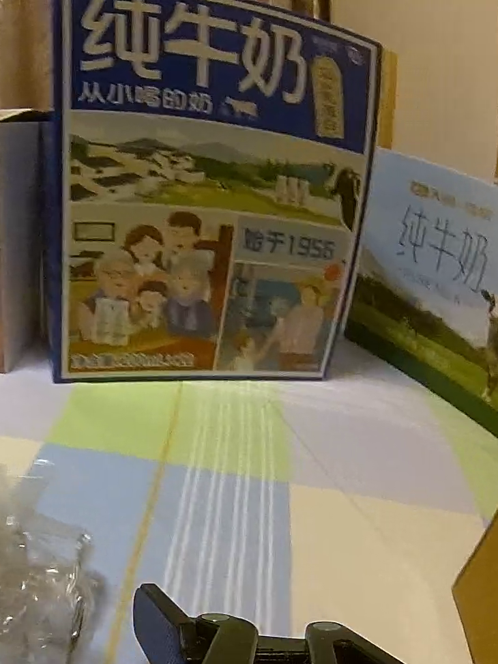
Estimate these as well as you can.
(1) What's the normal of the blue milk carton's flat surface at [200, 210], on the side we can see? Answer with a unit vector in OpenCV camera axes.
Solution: (0.40, 0.40, -0.83)
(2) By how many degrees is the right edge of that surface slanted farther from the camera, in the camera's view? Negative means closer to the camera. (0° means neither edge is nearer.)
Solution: 20
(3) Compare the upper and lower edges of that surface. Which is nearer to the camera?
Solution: The upper edge
